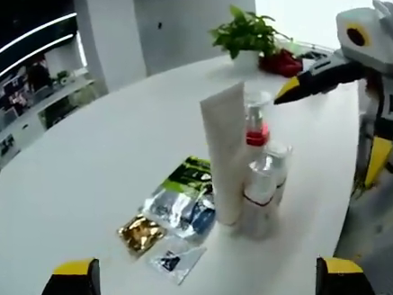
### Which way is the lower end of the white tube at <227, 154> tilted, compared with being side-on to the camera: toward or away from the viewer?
Away from the viewer.

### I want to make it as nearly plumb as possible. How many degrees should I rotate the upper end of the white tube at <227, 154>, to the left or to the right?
0°.

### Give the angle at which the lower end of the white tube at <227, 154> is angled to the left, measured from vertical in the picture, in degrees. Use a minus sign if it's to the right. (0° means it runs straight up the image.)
-2

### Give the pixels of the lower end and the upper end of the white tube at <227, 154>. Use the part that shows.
<229, 225> and <223, 83>

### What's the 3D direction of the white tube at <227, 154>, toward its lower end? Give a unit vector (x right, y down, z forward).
[0.12, 0.86, 0.50]

